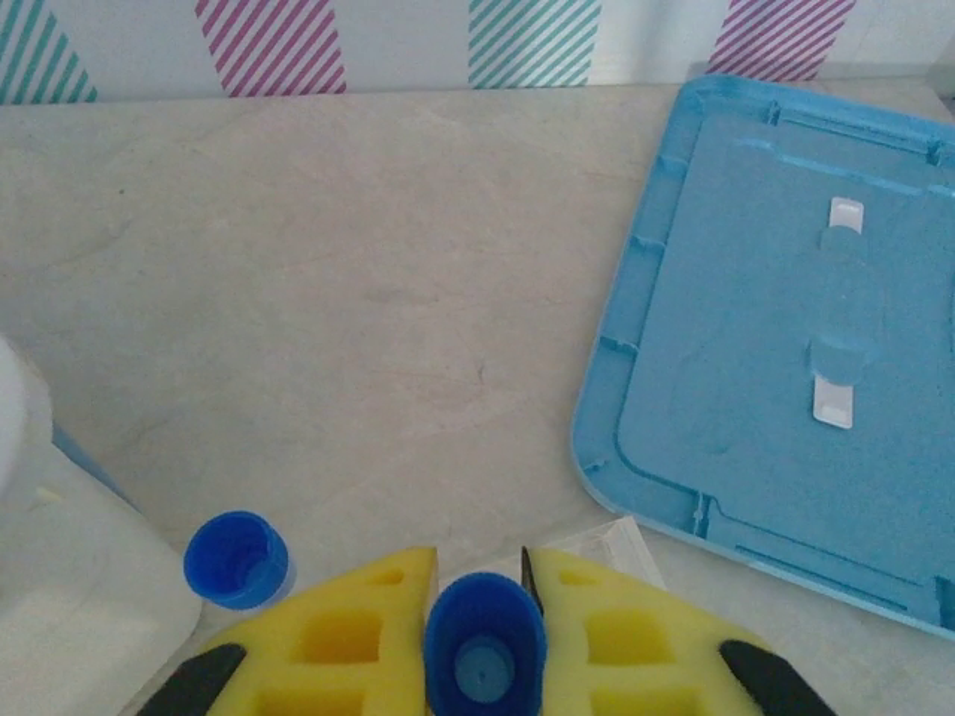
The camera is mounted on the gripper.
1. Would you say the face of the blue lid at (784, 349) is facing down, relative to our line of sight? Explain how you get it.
Normal (right, down, forward): (0.03, -0.51, -0.86)
Result: No
